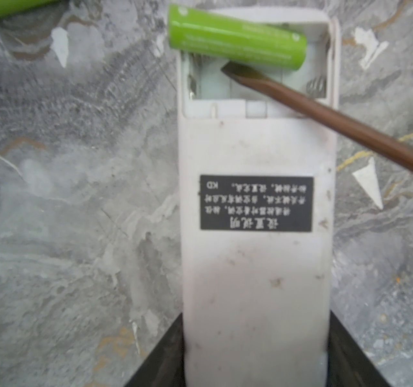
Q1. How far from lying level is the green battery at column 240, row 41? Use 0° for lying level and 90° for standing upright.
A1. 11°

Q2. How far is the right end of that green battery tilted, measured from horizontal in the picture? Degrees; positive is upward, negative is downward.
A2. -12

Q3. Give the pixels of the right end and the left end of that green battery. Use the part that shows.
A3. column 305, row 55 and column 168, row 26

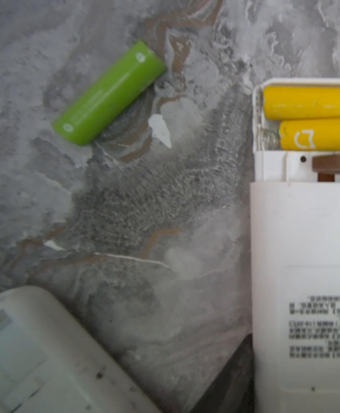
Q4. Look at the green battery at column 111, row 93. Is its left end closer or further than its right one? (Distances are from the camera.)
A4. further

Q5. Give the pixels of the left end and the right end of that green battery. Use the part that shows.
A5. column 65, row 138 and column 153, row 52

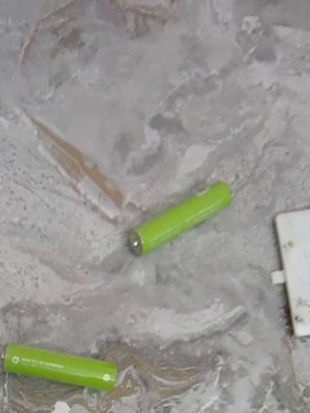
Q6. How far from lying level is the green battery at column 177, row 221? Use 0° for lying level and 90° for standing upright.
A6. 1°

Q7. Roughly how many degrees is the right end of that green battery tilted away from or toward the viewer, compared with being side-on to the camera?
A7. 32° away from the viewer

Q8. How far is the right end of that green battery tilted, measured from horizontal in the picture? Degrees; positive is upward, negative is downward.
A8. 28

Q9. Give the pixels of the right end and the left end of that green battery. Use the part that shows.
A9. column 230, row 192 and column 128, row 247

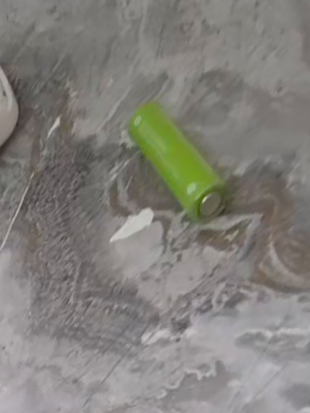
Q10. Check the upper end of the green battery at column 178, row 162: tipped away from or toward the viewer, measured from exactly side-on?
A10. away from the viewer

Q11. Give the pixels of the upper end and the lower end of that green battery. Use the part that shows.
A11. column 135, row 111 and column 220, row 213

